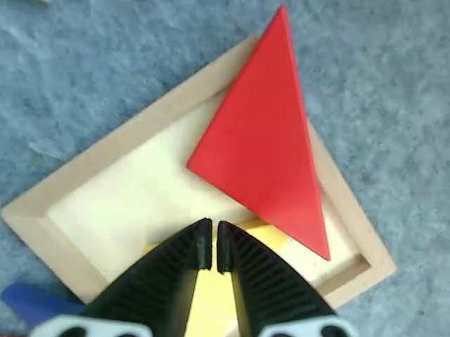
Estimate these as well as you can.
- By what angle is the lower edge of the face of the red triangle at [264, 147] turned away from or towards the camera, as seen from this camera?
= 13° away.
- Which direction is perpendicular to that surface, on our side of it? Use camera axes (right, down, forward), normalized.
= x=-0.23, y=0.29, z=-0.93
